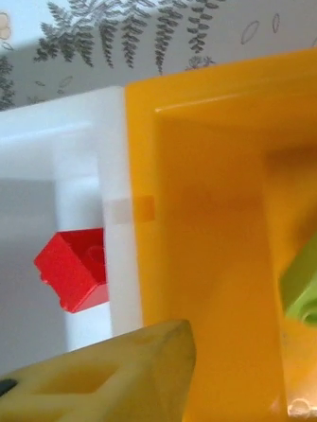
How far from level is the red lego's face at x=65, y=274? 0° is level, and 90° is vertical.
3 degrees
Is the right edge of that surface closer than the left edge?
yes
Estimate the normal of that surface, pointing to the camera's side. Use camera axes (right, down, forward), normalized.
(-0.54, 0.02, -0.84)
